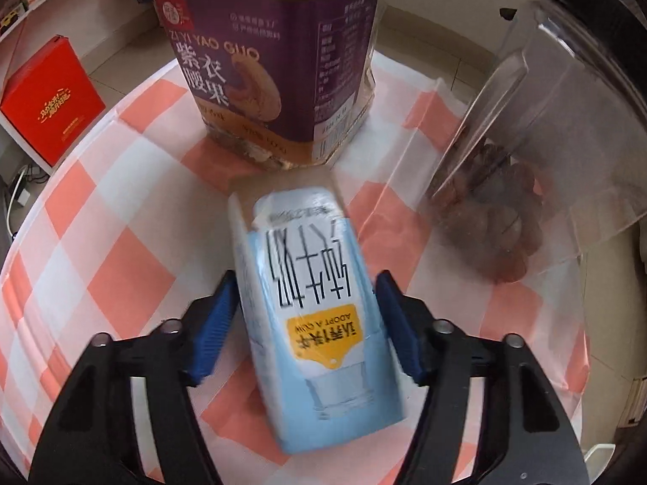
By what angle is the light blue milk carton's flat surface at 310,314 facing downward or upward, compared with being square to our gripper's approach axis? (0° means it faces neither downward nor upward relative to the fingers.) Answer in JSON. {"direction": "up", "degrees": 40}
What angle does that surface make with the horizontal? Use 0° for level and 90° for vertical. 5 degrees.
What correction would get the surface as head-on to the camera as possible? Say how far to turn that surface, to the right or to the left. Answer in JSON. {"turn": "left", "degrees": 5}
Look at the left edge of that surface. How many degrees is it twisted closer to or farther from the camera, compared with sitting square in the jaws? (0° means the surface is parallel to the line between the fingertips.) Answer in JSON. {"direction": "closer", "degrees": 5}
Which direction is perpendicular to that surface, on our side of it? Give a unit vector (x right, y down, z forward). x=0.14, y=-0.31, z=-0.94
